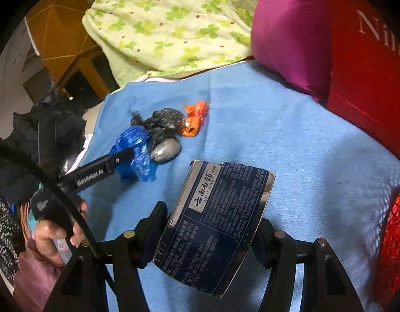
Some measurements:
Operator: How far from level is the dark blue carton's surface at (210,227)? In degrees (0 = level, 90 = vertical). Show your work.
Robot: Normal (right, down, forward): (-0.28, -0.42, -0.86)
Up: (-0.33, -0.63, -0.71)
Result: 15 degrees
